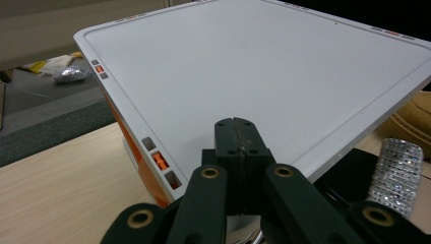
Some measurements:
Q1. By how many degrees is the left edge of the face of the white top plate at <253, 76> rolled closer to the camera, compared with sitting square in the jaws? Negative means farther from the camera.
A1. -1

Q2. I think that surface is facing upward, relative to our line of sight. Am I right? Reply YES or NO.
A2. YES

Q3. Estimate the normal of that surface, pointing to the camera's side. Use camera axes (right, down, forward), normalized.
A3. [-0.02, -0.72, -0.69]

